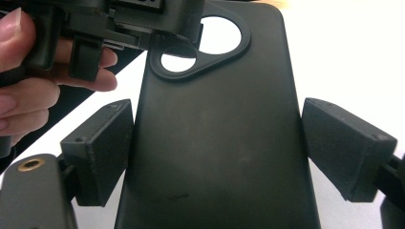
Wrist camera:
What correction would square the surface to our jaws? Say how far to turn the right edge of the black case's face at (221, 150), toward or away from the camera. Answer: turn it 1 degree away from the camera
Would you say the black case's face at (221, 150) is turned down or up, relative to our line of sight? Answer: up
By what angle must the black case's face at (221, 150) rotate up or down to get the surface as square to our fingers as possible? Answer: turn it 41 degrees down
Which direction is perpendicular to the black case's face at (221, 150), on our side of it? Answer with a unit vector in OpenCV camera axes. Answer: x=-0.01, y=-0.39, z=-0.92
